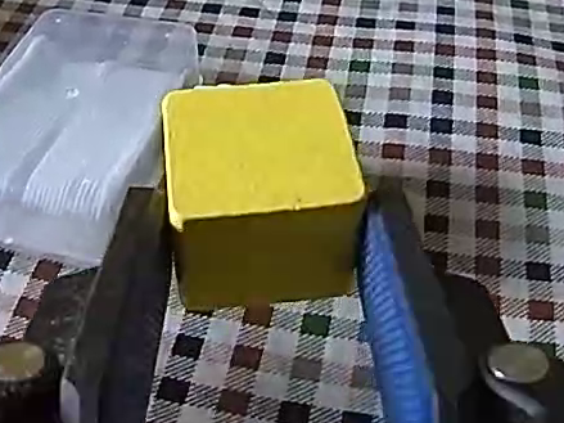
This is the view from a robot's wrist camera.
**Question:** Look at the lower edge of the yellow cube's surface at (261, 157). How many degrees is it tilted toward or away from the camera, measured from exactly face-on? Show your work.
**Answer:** Normal (right, down, forward): x=0.02, y=-0.59, z=-0.81
Result: toward the camera by 40 degrees

